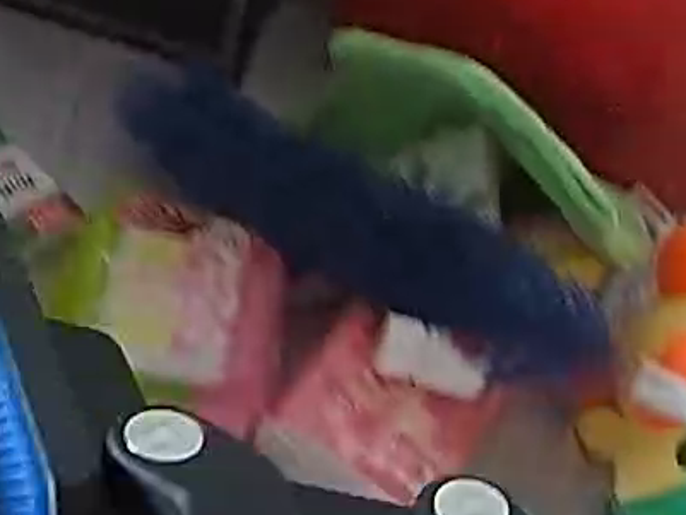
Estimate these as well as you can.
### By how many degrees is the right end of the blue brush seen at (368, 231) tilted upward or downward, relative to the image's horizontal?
29 degrees down.

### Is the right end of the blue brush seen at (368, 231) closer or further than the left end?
Closer.

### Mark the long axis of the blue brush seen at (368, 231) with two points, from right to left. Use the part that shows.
(606, 363) and (124, 99)

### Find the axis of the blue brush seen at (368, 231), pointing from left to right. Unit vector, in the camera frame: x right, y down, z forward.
x=0.79, y=0.45, z=-0.43

